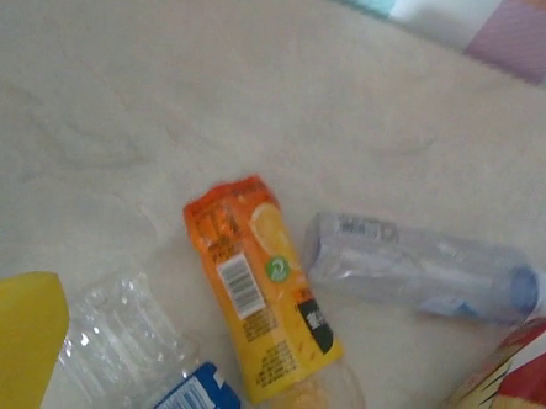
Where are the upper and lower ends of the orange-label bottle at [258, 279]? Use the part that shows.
[224, 183] and [296, 385]
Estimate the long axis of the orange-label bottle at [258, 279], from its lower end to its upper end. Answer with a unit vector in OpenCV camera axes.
(-0.36, -0.91, 0.22)
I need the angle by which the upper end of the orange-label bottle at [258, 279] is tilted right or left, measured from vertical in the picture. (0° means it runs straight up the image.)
left by 20 deg
